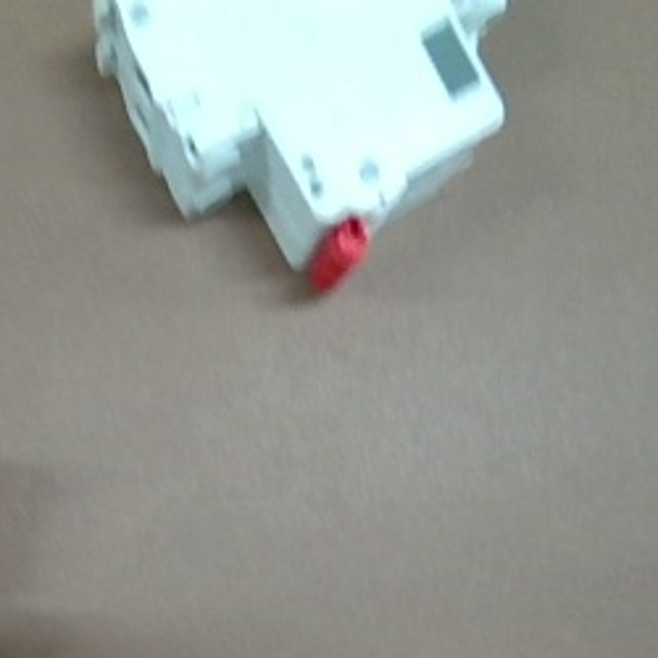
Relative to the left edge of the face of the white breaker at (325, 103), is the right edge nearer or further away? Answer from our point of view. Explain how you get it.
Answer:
Normal (right, down, forward): (0.20, -0.23, -0.95)
Result: Further away
